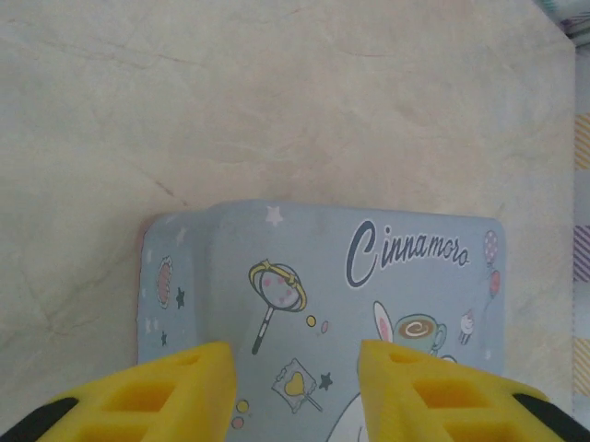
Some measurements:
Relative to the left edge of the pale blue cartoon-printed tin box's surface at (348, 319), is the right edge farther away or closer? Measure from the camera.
Farther away
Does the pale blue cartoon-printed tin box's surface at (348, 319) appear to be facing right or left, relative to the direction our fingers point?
Right
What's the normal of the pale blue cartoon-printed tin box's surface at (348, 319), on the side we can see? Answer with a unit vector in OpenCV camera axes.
(0.63, 0.02, -0.78)
